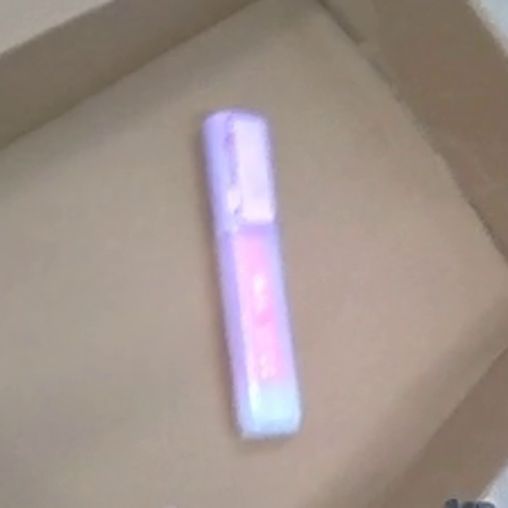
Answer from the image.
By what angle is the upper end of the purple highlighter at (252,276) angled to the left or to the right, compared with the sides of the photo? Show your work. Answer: Ends: upper (232,110); lower (272,437)
Result: 7 deg left
